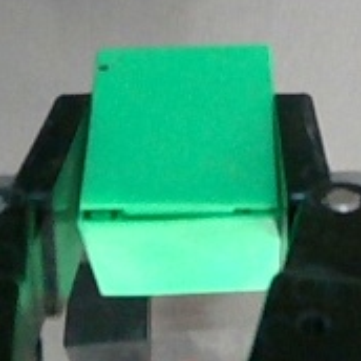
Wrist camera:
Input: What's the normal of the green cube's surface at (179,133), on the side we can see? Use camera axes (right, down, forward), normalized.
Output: [-0.06, -0.50, -0.86]
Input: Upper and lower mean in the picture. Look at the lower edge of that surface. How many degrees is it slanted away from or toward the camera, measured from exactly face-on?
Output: 33 degrees toward.
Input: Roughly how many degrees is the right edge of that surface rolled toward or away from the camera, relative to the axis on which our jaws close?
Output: 1 degree away.
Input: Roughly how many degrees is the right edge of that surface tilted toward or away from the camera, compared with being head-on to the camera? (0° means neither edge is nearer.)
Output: 4 degrees toward.
